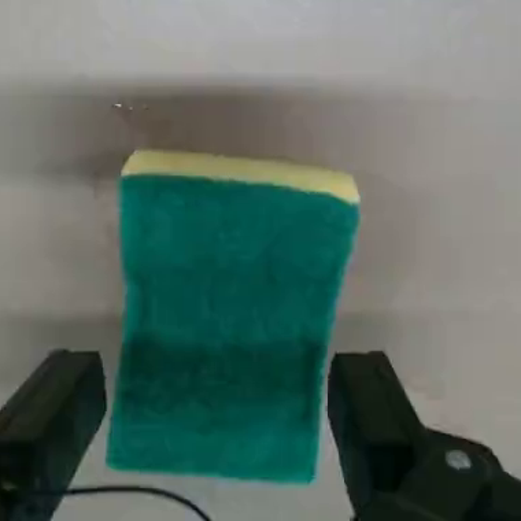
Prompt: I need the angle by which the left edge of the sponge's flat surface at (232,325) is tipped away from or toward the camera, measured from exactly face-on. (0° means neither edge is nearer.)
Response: 0 degrees

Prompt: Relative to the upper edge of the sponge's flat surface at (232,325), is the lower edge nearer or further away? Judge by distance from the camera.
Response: further away

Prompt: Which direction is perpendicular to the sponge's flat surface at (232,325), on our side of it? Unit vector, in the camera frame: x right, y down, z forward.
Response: [0.05, 0.40, -0.91]

